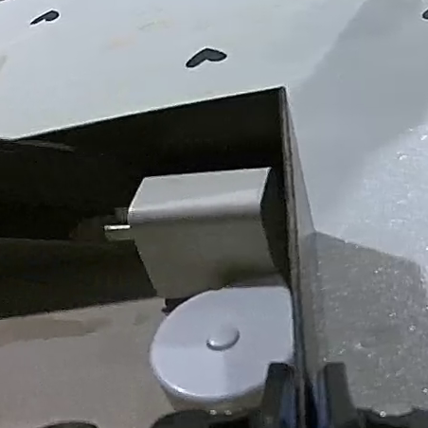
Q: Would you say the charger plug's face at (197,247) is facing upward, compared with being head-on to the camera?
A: no
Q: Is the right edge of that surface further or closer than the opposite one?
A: closer
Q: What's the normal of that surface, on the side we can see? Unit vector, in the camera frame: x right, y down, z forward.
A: (-0.24, 0.55, -0.80)
